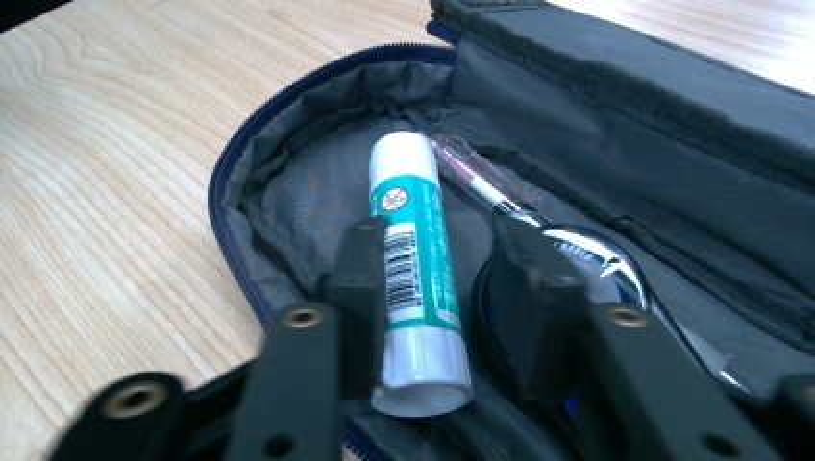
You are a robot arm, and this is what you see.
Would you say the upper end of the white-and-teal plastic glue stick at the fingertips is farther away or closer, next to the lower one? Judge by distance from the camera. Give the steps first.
Ends: upper (x=397, y=132); lower (x=437, y=415)
Axis, lower to upper (right, down, forward): x=-0.10, y=-0.77, z=0.62
Result: Farther away.
